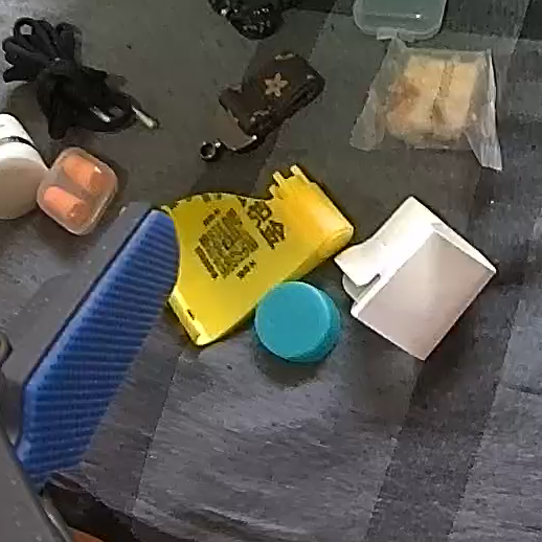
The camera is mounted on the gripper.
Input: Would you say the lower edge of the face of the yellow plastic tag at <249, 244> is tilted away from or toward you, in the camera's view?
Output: toward me
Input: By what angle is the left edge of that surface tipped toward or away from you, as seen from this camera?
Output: 30 degrees away from me
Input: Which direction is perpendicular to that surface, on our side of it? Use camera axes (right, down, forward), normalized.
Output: x=-0.47, y=-0.11, z=-0.88
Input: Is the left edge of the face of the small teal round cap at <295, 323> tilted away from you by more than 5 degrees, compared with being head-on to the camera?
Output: yes
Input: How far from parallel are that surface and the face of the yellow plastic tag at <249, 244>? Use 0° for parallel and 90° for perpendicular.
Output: 9 degrees
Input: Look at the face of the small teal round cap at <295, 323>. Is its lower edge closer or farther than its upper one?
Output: closer
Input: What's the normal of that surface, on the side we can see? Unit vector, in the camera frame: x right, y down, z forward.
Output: x=-0.37, y=-0.23, z=-0.90
